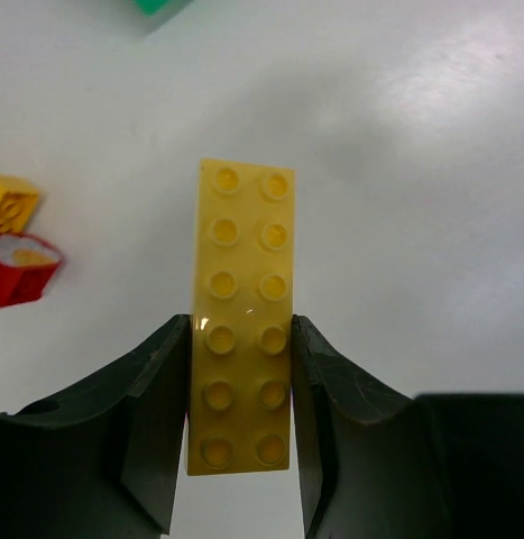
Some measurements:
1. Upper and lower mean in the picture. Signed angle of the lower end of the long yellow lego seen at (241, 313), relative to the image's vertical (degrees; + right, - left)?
-1
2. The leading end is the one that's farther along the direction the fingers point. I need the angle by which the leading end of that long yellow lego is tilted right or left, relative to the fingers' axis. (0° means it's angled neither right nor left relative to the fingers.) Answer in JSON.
{"direction": "right", "degrees": 2}
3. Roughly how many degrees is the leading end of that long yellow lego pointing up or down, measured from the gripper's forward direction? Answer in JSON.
{"direction": "up", "degrees": 35}
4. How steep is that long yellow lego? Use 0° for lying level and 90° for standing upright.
17 deg
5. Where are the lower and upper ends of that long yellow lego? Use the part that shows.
(238, 475) and (244, 161)
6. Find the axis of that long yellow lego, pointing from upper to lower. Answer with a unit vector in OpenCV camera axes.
x=-0.02, y=1.00, z=-0.09
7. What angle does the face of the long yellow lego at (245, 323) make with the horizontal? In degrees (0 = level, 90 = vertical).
24 deg
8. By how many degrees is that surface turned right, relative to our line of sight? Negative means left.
11
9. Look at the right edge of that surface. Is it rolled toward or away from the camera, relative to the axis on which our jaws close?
away
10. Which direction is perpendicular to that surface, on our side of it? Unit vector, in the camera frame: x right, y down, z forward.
x=0.23, y=-0.09, z=-0.97
